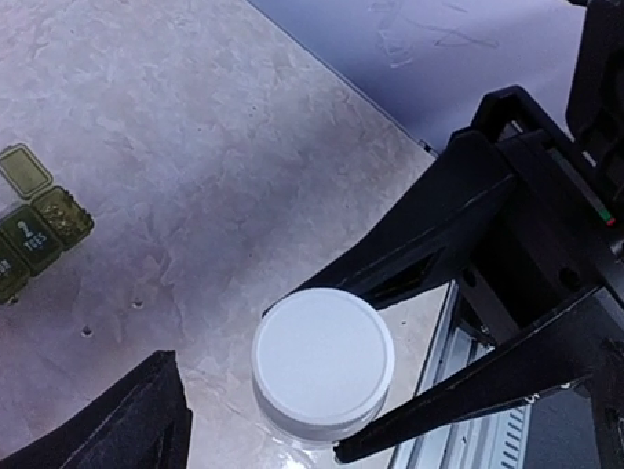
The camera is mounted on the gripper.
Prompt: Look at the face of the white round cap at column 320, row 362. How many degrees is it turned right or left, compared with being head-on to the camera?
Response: Right by 3 degrees.

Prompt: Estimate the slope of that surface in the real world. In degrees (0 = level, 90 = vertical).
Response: 30 degrees.

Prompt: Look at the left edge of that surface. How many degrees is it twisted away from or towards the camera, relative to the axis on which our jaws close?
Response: Towards the camera by 11 degrees.

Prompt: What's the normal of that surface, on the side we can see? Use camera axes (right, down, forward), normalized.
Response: x=0.04, y=-0.37, z=-0.93

